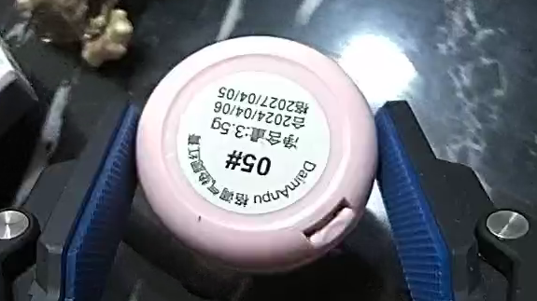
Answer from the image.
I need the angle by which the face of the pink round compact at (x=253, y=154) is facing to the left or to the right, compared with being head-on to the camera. to the left by 5°
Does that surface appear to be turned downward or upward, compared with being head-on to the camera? upward
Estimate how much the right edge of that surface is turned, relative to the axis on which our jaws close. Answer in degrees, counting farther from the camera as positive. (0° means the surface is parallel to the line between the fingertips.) -4
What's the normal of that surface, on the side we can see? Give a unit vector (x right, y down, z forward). (-0.06, -0.29, -0.96)
